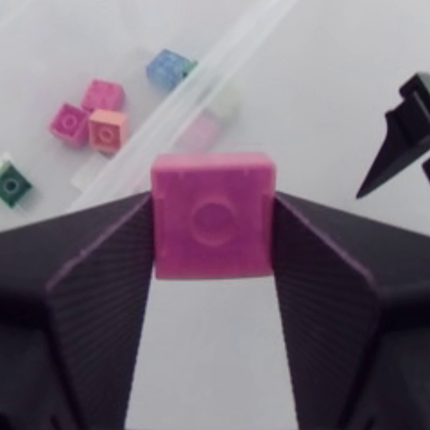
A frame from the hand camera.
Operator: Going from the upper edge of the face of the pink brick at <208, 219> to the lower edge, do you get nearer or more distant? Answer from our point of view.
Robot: More distant
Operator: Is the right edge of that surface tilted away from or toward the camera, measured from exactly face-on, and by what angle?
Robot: 0°
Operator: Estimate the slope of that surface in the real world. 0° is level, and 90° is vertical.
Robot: 35°
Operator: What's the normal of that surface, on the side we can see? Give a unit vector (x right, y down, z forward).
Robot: (0.02, 0.35, -0.94)
